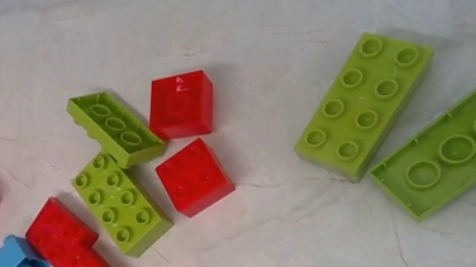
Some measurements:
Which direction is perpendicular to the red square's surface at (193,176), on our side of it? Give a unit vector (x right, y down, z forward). [-0.25, -0.31, -0.92]
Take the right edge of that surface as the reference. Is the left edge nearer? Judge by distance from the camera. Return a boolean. False
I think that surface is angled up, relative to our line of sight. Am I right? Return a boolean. True
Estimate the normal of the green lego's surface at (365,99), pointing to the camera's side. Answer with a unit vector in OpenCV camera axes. [-0.28, -0.35, -0.89]
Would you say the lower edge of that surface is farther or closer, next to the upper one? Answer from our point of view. Closer.
